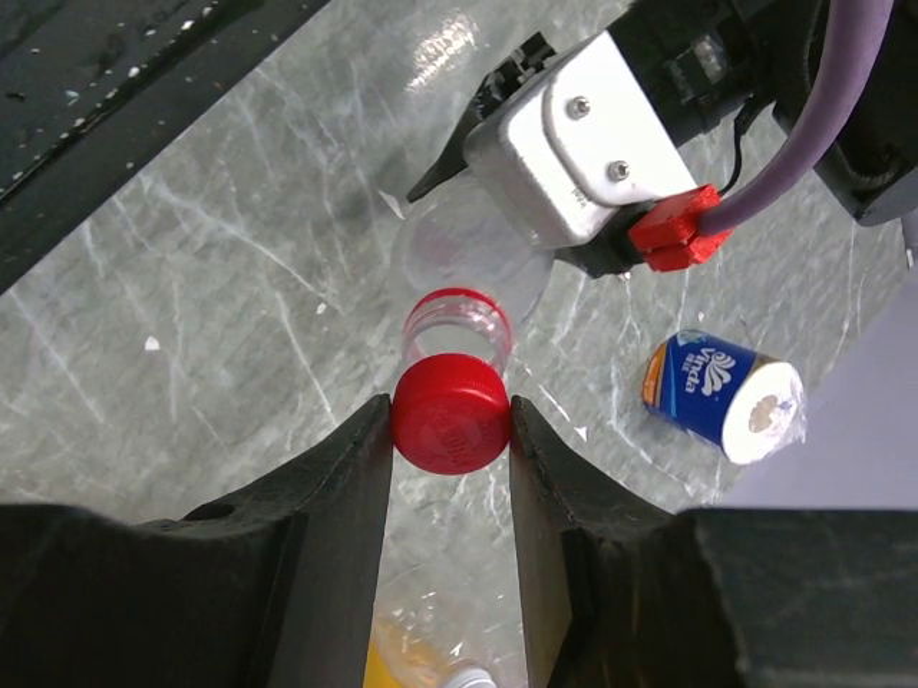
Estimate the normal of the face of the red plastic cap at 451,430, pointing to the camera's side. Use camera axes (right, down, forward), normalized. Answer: [0.08, 0.54, -0.84]
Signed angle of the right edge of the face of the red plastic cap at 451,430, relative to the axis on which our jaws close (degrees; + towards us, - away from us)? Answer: -6
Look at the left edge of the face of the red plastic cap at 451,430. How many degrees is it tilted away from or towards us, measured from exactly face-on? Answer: Towards us by 5 degrees
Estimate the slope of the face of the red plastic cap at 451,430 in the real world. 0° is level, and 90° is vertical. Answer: 25 degrees
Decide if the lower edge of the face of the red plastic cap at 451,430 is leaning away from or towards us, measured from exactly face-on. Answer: Away from us
